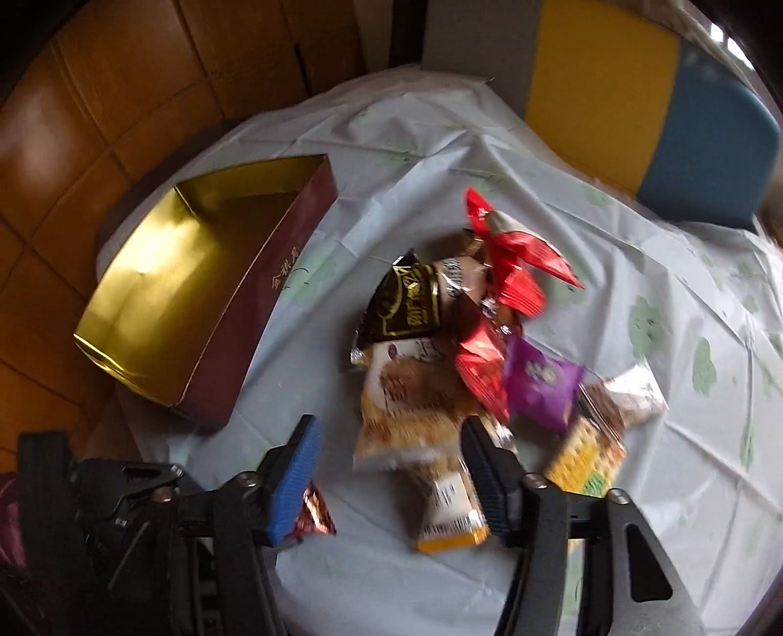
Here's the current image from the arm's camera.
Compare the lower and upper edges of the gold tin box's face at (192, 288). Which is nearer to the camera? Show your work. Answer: Normal (right, down, forward): [-0.12, -0.50, -0.86]
Result: The lower edge
